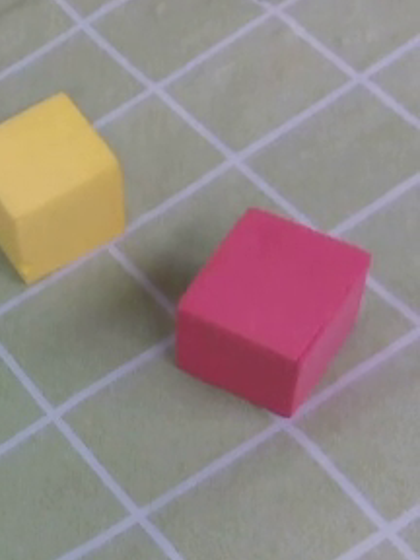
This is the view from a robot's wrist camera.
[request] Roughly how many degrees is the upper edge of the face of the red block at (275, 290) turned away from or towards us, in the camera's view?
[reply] Away by 30 degrees
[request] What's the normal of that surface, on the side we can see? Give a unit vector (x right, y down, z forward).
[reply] x=0.02, y=-0.51, z=-0.86
